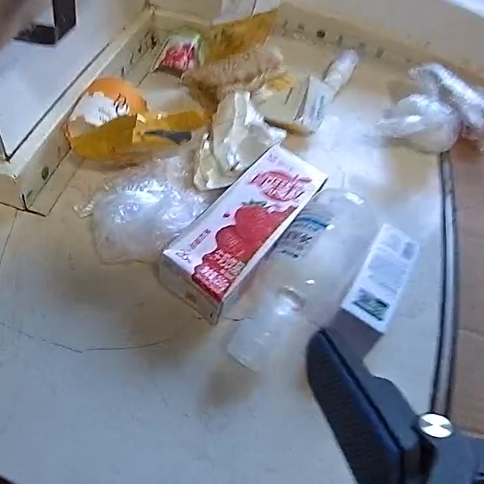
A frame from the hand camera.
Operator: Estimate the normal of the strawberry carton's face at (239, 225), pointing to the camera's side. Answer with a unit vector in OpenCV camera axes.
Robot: x=0.16, y=-0.53, z=-0.83
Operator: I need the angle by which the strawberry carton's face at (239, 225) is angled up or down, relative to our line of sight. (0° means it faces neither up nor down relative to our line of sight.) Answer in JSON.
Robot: {"direction": "up", "degrees": 35}
